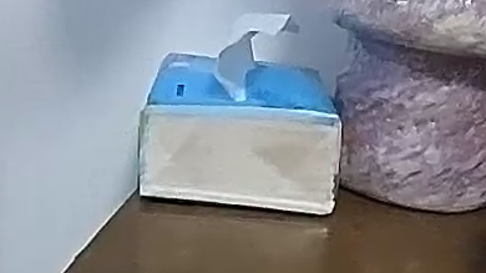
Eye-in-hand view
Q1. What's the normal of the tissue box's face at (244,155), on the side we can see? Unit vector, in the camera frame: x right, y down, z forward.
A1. x=0.00, y=0.25, z=-0.97

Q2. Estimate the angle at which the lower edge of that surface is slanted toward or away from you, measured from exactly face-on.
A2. away by 15 degrees

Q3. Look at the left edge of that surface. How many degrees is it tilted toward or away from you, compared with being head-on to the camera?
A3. 0 degrees

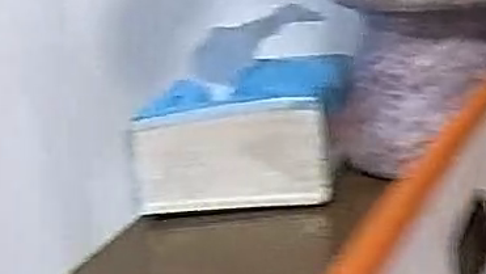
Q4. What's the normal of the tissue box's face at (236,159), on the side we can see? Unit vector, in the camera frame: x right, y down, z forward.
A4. x=-0.23, y=0.22, z=-0.95

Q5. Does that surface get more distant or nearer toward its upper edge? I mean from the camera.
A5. nearer

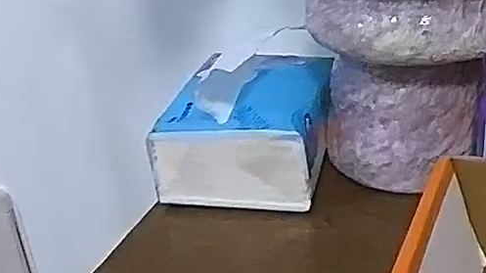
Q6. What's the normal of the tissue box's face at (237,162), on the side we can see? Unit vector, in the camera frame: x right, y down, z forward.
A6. x=-0.25, y=0.41, z=-0.88

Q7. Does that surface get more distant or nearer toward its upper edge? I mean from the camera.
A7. nearer

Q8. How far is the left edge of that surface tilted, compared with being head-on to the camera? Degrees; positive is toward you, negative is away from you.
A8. -16

